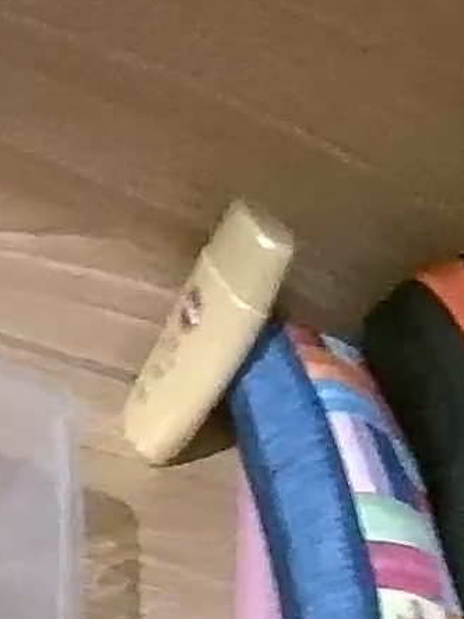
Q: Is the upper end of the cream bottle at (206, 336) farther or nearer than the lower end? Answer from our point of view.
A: nearer
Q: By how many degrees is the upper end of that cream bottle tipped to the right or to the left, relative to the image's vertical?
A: 27° right
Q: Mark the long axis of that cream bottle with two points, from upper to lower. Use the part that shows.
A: (264, 211) and (138, 457)
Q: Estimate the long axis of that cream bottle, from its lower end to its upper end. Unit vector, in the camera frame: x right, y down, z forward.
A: [0.46, -0.80, -0.38]
